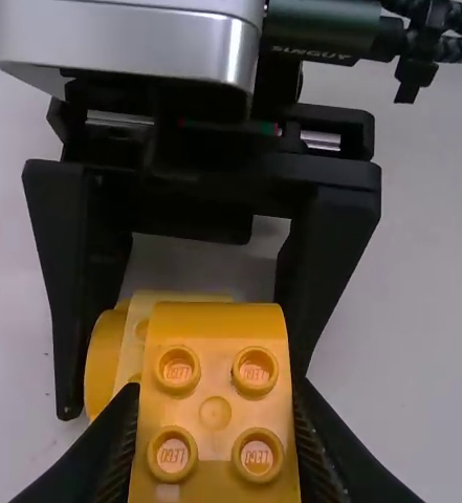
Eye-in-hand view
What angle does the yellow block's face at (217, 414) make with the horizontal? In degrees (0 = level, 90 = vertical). 7°
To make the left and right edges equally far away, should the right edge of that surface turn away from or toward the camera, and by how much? 0°
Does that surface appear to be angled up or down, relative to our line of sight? Up
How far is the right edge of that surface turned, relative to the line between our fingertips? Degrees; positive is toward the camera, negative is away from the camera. 0
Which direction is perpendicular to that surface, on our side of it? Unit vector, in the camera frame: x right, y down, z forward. [0.03, -0.51, -0.86]
